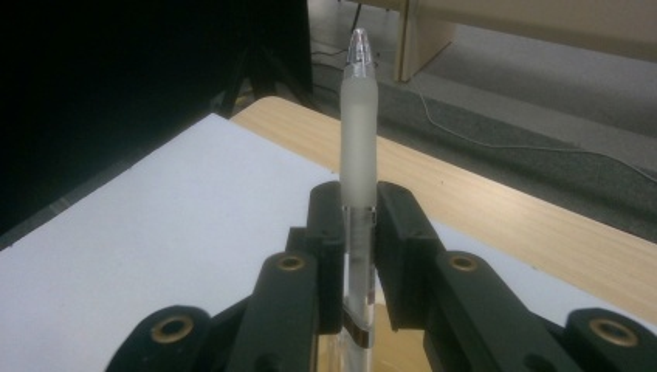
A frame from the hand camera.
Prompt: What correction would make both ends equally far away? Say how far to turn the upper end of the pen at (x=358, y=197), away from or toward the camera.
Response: Turn it 2° away from the camera

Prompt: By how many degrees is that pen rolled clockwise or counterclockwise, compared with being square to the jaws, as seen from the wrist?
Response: 0°

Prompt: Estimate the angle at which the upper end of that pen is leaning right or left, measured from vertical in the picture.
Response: 0°

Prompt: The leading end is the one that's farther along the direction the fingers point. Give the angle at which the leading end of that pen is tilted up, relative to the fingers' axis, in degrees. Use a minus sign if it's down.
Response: 73

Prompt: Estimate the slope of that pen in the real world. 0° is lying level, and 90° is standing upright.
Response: 42°

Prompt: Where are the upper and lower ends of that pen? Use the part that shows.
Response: (x=358, y=28) and (x=357, y=371)

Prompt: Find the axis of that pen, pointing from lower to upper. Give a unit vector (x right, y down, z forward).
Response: (0.00, -1.00, 0.00)

